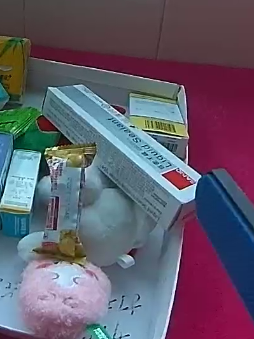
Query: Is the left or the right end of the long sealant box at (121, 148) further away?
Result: Left.
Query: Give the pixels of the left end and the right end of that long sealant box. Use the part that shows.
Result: (51, 84) and (192, 211)
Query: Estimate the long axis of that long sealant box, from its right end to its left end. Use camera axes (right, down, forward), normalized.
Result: x=-0.65, y=-0.61, z=0.46
